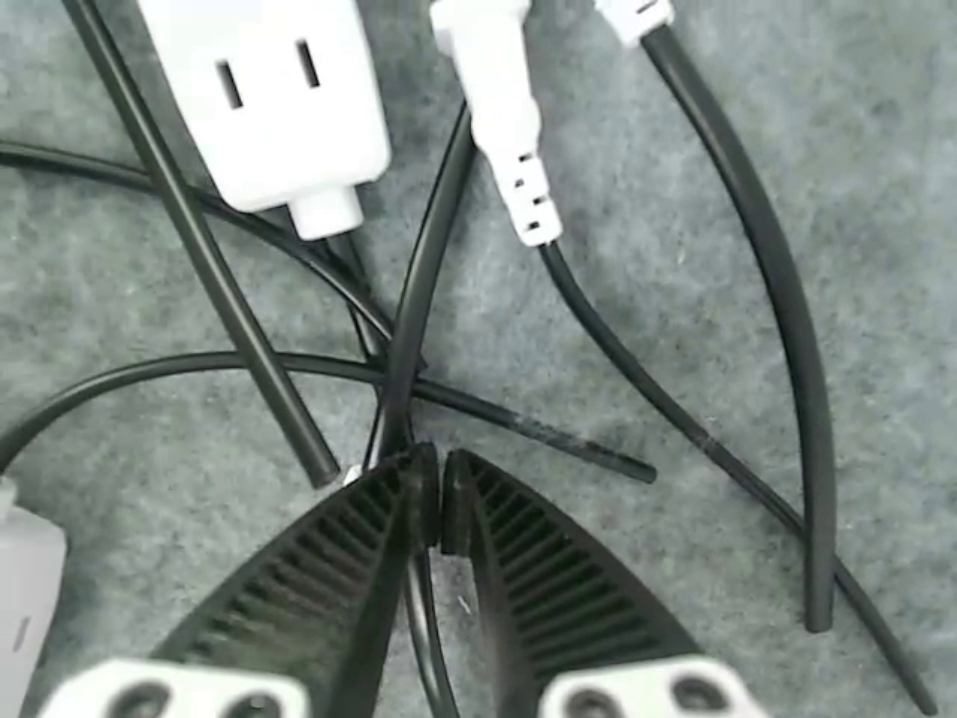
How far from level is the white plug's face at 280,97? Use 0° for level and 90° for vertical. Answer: 13°
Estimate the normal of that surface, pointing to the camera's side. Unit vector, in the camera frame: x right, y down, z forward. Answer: [0.07, 0.35, -0.93]
